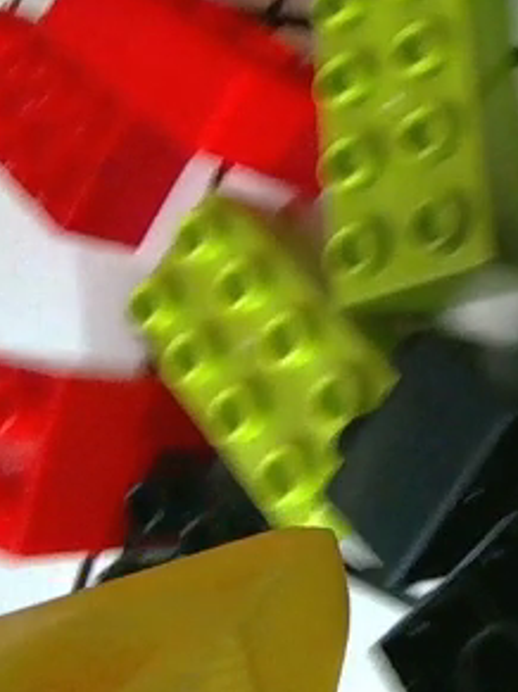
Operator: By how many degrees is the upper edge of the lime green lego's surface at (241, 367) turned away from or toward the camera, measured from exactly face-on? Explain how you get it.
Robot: Normal (right, down, forward): [-0.70, -0.14, -0.70]
Result: 10° away.
